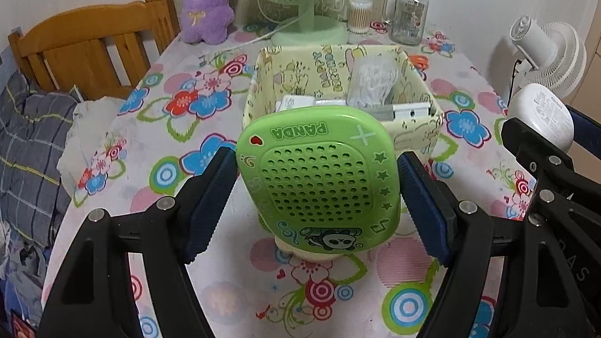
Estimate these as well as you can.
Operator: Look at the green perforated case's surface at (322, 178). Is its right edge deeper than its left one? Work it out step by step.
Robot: Normal (right, down, forward): (-0.23, 0.56, -0.79)
Result: No
